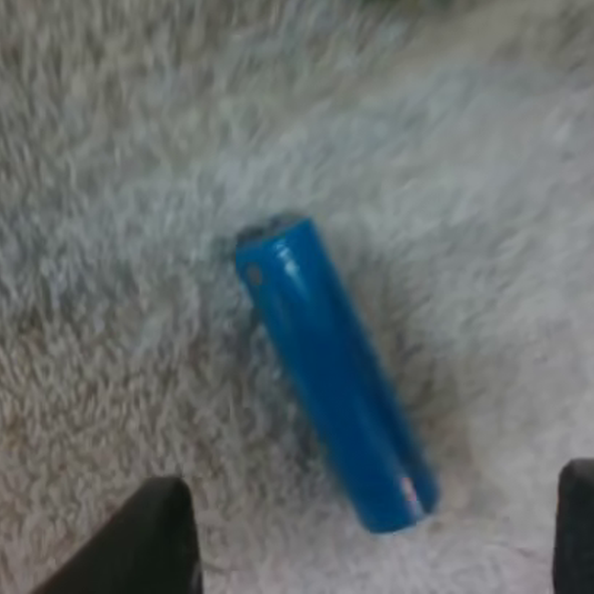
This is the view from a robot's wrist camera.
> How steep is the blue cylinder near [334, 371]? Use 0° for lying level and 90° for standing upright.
3°
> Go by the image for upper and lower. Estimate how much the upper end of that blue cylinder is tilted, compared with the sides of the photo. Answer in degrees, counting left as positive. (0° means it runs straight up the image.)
26
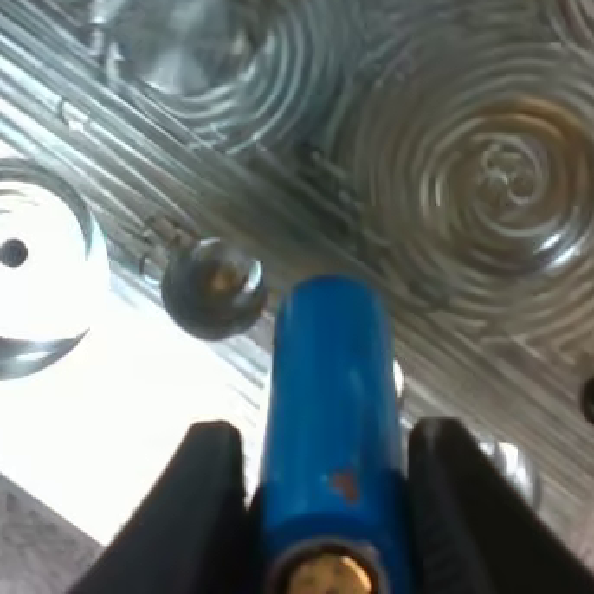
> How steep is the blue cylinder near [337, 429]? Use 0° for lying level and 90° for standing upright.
74°
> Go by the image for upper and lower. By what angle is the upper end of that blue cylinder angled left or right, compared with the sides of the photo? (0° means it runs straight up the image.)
left by 2°
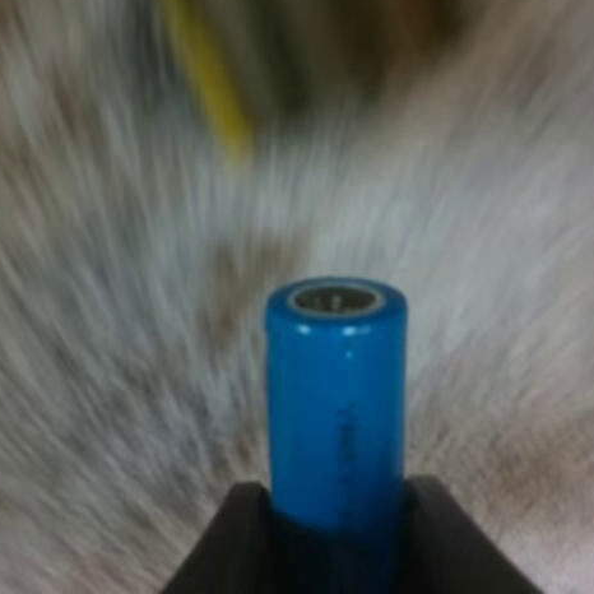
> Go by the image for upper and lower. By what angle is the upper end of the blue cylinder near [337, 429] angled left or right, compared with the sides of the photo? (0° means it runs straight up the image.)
0°
